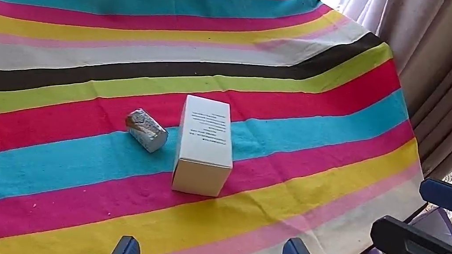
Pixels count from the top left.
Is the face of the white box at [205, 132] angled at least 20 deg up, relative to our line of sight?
yes

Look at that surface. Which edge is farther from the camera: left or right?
right

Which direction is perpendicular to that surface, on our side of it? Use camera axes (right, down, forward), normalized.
x=0.31, y=-0.70, z=-0.65

